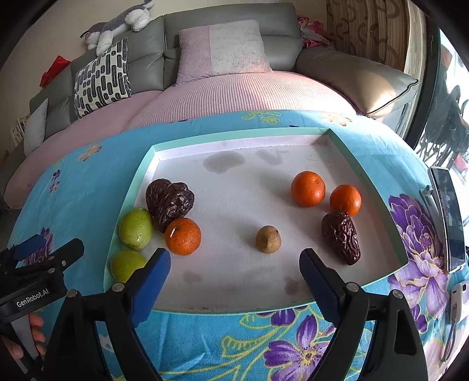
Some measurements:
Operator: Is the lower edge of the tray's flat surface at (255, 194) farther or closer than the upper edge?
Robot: Closer.
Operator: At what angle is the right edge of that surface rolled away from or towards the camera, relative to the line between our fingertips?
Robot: Towards by 6 degrees.
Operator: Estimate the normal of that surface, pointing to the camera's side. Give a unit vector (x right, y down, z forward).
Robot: (-0.09, -0.66, -0.74)
